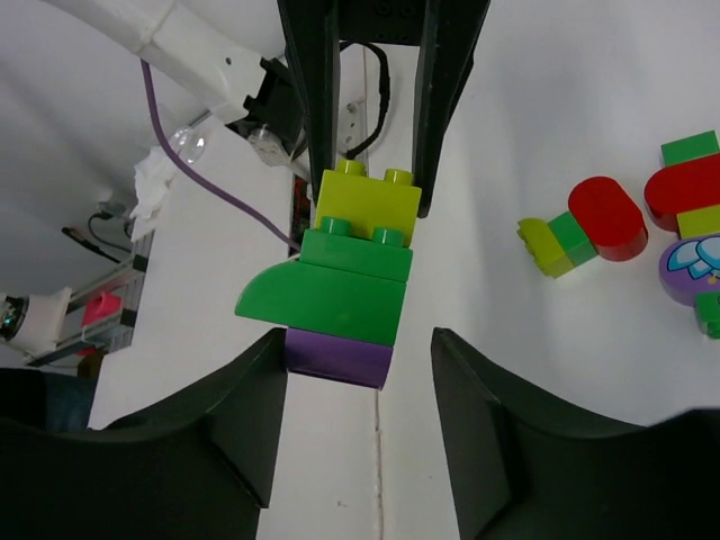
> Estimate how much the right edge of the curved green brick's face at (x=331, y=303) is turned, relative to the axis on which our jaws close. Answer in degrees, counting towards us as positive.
3
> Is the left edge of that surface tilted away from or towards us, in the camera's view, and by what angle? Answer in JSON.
{"direction": "away", "degrees": 7}
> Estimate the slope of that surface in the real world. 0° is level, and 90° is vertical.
44 degrees
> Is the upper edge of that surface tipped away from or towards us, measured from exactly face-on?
towards
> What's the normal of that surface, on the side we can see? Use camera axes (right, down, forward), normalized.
(-0.06, 0.09, -0.99)
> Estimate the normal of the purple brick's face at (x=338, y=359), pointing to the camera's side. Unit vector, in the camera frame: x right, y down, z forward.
(-0.12, 0.42, -0.90)
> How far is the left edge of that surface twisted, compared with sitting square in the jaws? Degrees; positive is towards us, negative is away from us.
-7
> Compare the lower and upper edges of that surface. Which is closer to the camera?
the upper edge
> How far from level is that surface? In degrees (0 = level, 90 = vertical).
54 degrees
